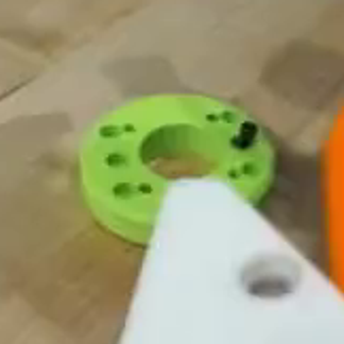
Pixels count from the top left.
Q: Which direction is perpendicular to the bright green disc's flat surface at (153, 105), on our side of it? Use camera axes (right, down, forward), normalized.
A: [0.02, -0.71, -0.70]
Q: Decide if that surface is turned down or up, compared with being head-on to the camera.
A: up
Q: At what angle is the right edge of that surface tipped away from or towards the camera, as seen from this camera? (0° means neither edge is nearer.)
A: away from the camera by 1 degree
